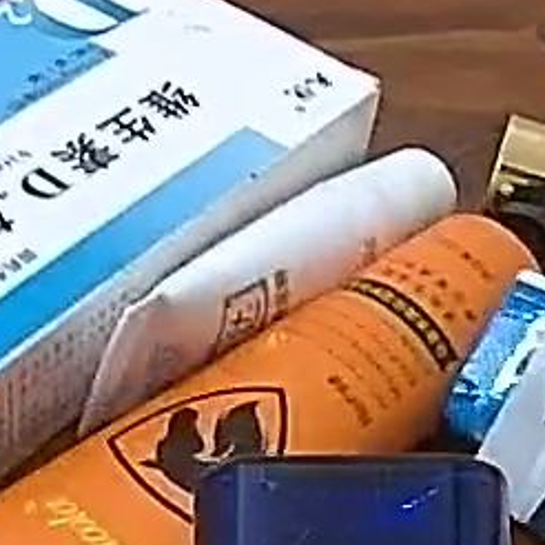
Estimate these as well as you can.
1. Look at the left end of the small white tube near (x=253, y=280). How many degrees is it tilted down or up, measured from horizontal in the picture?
32° down
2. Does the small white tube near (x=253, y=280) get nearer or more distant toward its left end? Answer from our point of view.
Nearer
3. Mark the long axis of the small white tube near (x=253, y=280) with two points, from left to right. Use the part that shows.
(x=64, y=402) and (x=444, y=161)
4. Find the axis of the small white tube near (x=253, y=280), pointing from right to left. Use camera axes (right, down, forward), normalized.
(-0.70, 0.45, -0.56)
